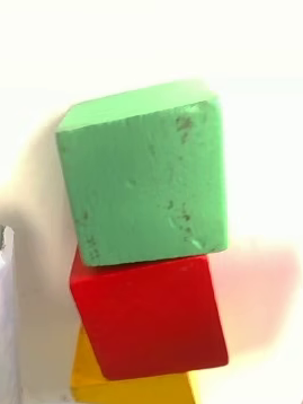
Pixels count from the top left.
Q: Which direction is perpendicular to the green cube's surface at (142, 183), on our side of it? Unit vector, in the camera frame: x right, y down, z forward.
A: [0.02, 0.35, -0.94]
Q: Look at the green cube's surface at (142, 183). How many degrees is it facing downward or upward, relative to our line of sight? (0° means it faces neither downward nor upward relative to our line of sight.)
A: Down by 18°
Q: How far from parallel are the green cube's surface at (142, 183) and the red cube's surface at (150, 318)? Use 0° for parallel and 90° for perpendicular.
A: 2°
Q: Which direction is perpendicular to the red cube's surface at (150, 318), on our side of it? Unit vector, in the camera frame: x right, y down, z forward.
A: [0.05, 0.34, -0.94]
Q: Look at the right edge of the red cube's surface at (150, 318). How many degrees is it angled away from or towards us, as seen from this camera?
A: Away by 2°
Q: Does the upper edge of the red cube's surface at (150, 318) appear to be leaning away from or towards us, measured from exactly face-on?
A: Towards
